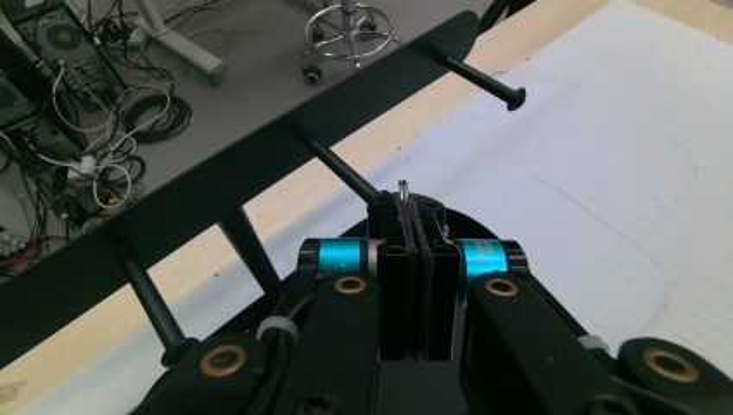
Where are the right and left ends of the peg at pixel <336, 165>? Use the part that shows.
<375, 198> and <296, 130>
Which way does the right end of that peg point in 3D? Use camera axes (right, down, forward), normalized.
x=0.66, y=0.59, z=-0.46
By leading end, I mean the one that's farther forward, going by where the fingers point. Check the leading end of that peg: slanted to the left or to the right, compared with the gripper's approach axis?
left
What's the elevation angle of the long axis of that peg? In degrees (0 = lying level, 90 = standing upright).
4 degrees
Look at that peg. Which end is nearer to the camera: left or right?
right
